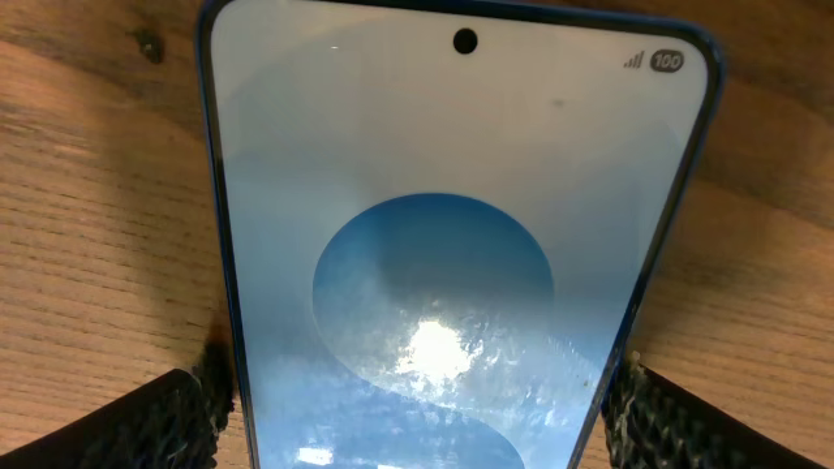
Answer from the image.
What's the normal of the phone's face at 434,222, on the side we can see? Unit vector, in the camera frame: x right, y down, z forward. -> x=0.00, y=0.42, z=-0.91
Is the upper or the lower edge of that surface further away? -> the lower edge
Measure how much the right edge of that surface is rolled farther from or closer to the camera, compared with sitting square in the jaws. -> 0°
